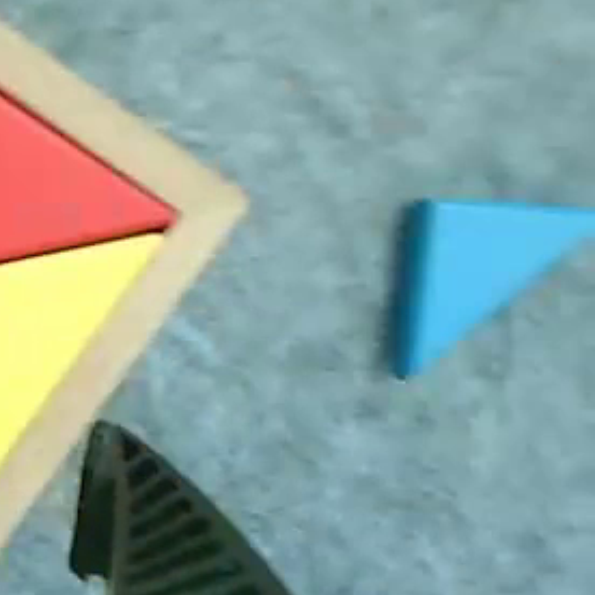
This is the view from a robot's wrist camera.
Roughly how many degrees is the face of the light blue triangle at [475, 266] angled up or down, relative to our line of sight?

down by 3°

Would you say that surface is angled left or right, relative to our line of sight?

right

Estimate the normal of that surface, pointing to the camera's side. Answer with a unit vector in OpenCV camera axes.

x=0.36, y=0.08, z=-0.93

